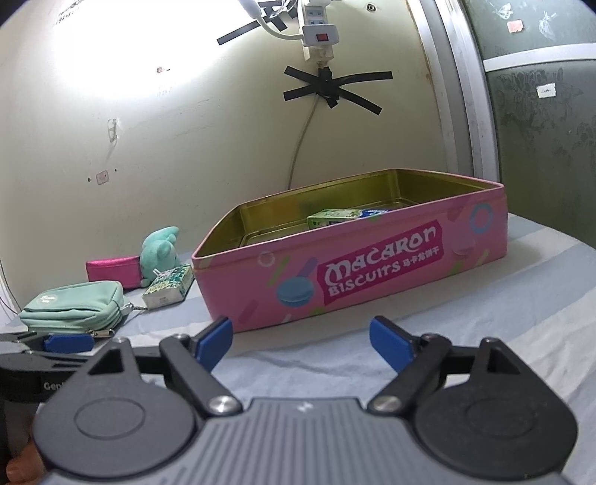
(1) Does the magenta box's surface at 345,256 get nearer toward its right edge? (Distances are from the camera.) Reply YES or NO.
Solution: NO
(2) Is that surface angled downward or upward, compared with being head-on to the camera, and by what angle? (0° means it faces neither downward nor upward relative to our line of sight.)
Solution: Downward by 21 deg
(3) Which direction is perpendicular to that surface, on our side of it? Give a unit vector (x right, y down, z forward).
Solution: [0.08, 0.30, -0.95]
